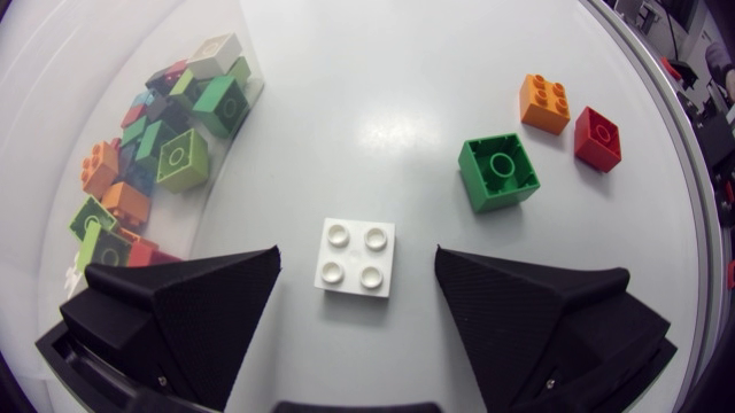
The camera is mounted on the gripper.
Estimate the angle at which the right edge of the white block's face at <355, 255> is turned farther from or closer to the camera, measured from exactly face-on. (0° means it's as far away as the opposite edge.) closer by 6 deg
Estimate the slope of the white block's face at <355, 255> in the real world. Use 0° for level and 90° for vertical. 2 deg
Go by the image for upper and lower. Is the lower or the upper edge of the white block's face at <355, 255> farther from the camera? upper
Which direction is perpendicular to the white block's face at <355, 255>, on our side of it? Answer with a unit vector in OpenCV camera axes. (-0.06, -0.34, -0.94)
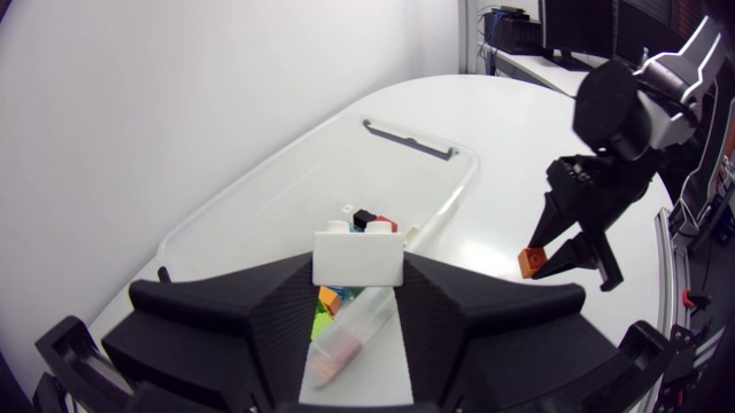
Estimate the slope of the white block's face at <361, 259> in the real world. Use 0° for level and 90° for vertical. 41 deg
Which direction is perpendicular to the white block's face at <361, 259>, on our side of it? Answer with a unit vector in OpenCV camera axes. (0.08, -0.05, -1.00)
